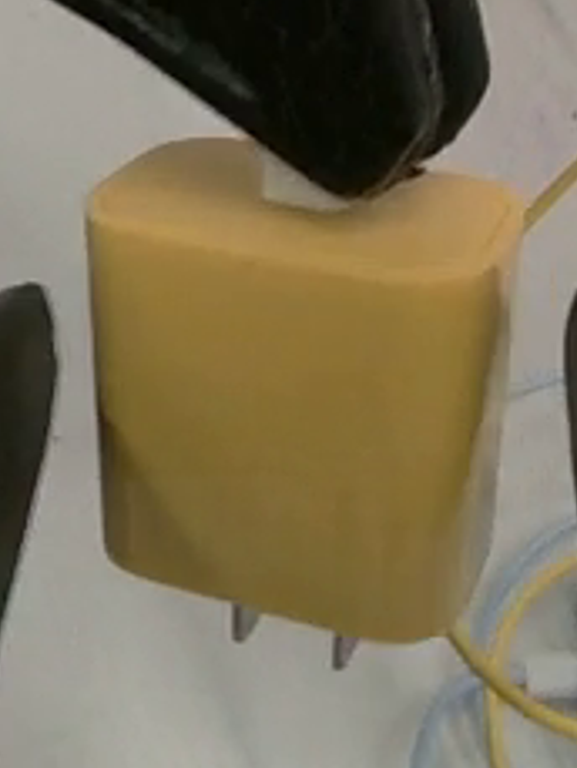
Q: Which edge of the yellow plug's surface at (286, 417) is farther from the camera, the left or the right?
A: left
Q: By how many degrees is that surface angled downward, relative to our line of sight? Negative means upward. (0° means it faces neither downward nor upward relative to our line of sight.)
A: 31
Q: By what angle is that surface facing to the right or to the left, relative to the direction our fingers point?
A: left by 17 degrees
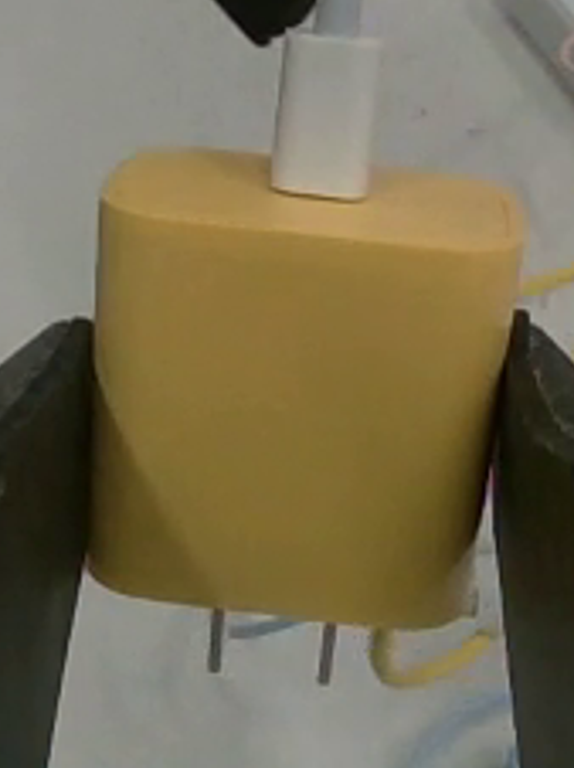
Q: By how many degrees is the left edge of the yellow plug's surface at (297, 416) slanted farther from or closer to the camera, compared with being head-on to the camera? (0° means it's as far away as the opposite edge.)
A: farther by 3 degrees
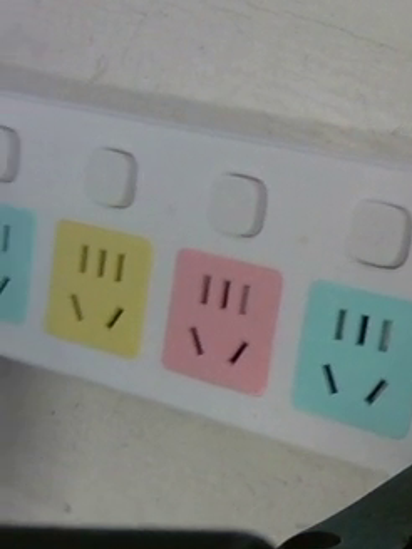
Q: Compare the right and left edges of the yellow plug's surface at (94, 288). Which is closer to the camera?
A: right
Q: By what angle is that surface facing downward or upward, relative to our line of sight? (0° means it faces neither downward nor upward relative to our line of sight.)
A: up by 2 degrees
